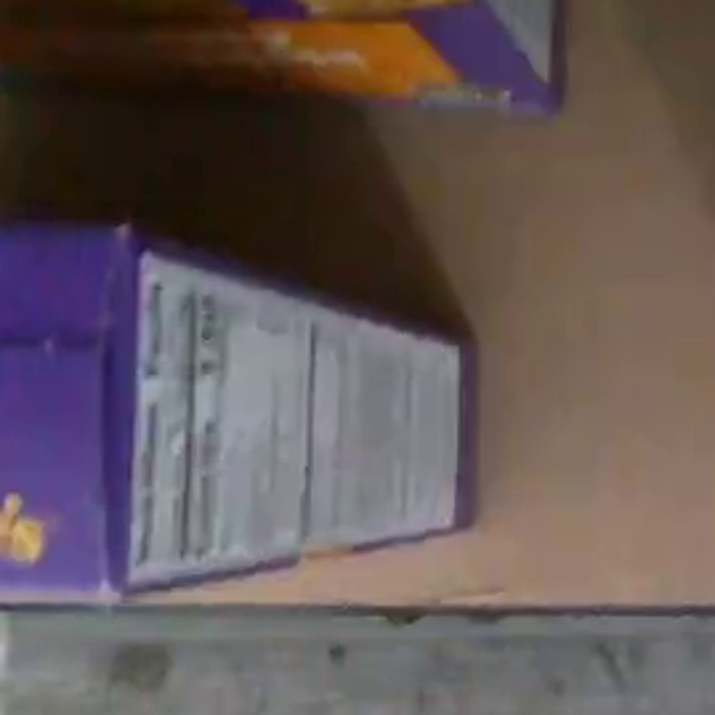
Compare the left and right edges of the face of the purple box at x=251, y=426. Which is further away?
Right.
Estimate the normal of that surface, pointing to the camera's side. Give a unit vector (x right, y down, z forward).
[0.96, 0.02, -0.27]
